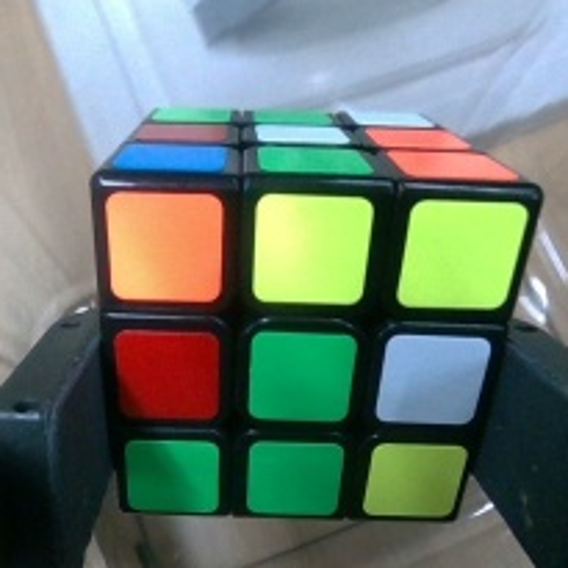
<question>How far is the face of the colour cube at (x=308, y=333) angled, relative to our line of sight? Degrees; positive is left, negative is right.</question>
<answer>-7</answer>
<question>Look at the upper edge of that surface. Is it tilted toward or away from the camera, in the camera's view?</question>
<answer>Toward</answer>
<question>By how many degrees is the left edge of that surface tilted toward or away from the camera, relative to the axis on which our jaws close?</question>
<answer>1° away</answer>
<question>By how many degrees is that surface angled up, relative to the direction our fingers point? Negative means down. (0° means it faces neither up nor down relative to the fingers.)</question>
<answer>-4</answer>
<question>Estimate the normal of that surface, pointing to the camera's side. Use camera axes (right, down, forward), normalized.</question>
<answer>x=0.07, y=0.30, z=-0.95</answer>
